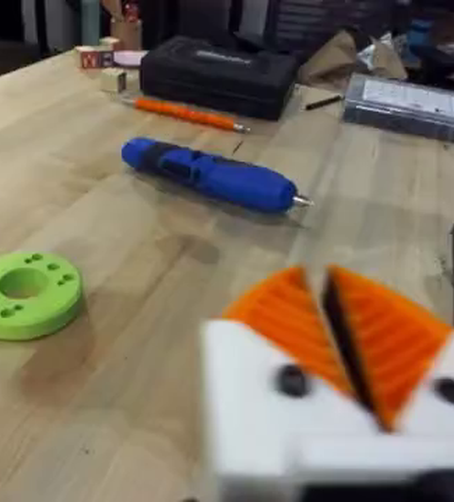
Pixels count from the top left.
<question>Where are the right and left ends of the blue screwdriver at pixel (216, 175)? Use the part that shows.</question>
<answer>(310, 204) and (122, 147)</answer>
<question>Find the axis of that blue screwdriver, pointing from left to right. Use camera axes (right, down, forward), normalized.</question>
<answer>[0.90, 0.32, -0.30]</answer>
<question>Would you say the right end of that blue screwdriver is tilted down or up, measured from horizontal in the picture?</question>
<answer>down</answer>
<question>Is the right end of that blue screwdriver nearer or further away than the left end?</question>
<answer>nearer</answer>
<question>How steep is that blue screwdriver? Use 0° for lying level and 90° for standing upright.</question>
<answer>2°</answer>
